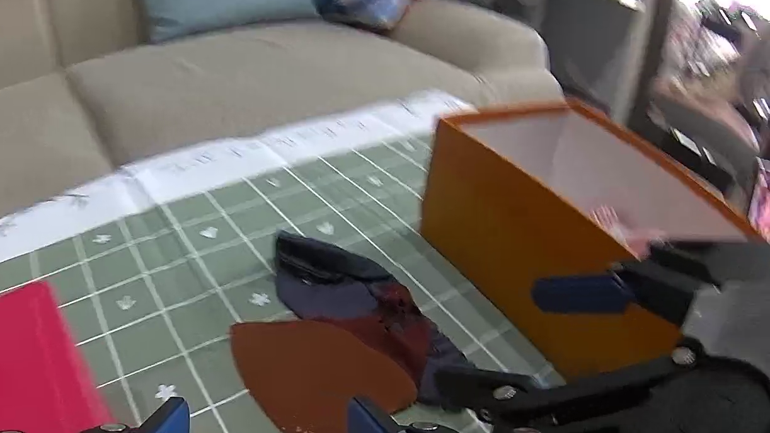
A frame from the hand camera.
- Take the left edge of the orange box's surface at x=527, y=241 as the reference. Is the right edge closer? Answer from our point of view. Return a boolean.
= true
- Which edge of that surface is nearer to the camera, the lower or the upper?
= the upper edge
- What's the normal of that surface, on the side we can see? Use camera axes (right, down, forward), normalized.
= (-0.80, 0.27, -0.53)
